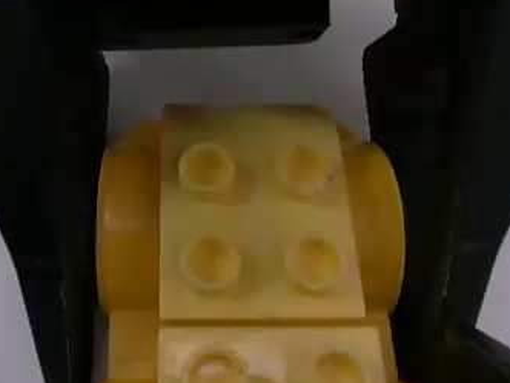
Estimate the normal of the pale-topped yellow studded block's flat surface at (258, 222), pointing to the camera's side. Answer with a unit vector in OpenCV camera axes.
[0.11, -0.39, -0.92]
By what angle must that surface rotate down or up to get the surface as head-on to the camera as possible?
turn it 20 degrees down
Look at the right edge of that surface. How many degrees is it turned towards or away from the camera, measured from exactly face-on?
7 degrees away
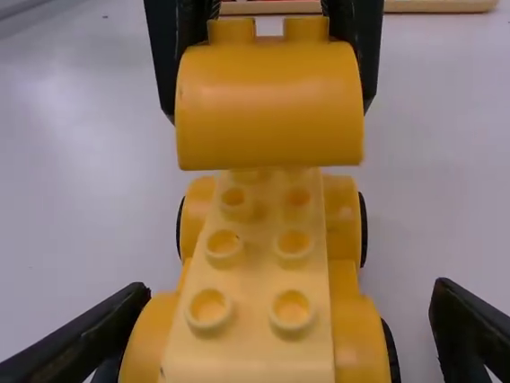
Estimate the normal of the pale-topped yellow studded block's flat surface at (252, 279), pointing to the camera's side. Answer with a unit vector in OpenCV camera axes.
[-0.05, -0.68, -0.73]
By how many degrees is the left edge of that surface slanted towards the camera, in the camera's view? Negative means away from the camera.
-4
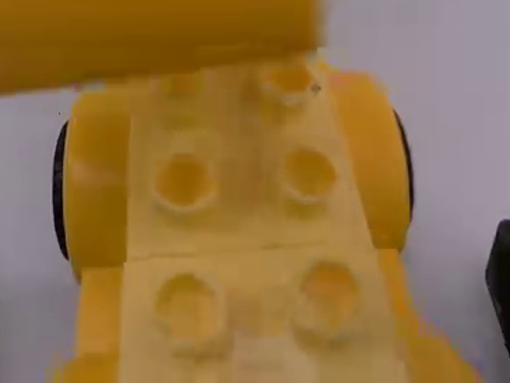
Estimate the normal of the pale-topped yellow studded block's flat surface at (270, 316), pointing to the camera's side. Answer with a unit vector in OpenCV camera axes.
[0.05, -0.39, -0.92]
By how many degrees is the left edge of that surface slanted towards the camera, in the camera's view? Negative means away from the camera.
4
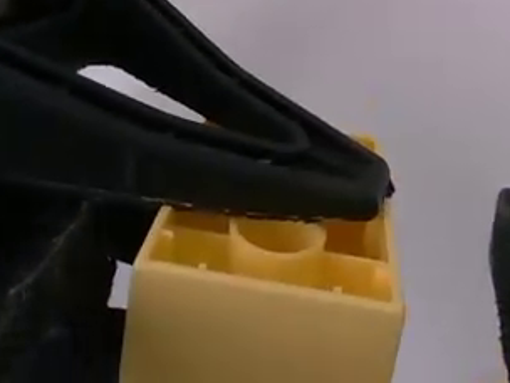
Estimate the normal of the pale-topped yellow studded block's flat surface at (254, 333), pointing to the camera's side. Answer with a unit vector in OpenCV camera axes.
[-0.07, 0.52, -0.85]
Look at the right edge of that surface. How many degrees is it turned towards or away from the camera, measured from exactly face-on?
5 degrees towards
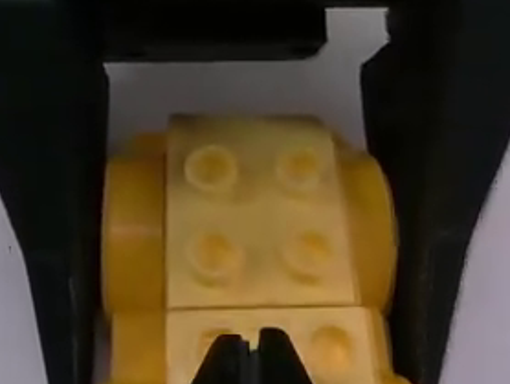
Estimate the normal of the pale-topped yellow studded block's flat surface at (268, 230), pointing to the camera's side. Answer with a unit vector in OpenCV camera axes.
[0.09, -0.44, -0.89]
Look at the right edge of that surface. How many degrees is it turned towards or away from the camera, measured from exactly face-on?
6 degrees away
